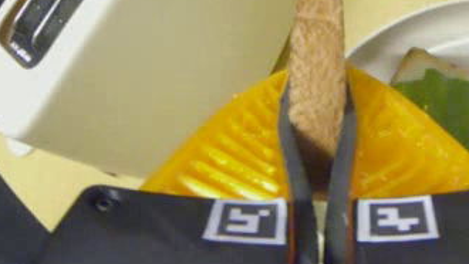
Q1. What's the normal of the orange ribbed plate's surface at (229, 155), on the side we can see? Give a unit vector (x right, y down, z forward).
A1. x=-0.09, y=-0.78, z=-0.61

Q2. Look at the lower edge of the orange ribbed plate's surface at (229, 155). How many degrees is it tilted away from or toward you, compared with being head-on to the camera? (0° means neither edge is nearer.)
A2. Toward by 49 degrees.

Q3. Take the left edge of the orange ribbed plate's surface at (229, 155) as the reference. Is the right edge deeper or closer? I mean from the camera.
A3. Closer.

